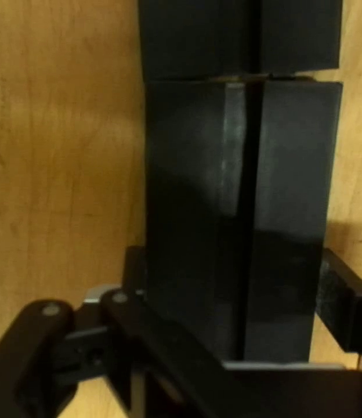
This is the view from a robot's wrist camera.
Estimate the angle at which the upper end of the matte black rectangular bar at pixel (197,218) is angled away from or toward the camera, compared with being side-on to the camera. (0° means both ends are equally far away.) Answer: Toward the camera by 21 degrees.
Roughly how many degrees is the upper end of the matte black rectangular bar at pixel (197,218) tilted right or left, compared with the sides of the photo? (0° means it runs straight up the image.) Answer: Left by 2 degrees.
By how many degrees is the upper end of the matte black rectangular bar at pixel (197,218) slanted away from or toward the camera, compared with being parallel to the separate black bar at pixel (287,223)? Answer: Toward the camera by 1 degree.
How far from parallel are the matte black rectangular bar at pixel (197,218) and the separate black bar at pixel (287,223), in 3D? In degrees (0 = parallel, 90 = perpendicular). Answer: 4 degrees.
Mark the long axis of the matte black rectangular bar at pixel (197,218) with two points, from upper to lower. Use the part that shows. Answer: (193,79) and (201,359)
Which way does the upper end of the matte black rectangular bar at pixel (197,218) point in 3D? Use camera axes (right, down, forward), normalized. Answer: x=-0.04, y=-0.95, z=-0.29
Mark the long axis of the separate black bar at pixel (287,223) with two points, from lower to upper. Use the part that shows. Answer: (271,365) and (304,80)
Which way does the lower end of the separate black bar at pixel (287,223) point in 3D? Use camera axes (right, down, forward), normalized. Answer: x=-0.04, y=0.96, z=0.28
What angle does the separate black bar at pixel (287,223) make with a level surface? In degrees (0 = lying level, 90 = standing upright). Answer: 1 degree.
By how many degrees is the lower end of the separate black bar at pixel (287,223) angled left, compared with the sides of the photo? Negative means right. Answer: 7
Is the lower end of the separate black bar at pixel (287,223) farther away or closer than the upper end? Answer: Farther away.
